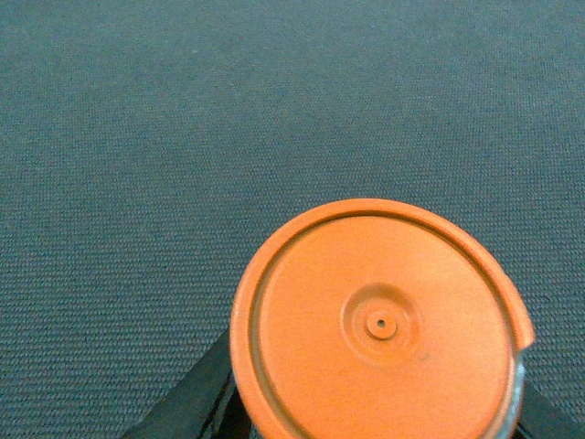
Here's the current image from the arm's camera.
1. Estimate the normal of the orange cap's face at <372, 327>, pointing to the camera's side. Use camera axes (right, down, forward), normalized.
(-0.02, -0.36, -0.93)
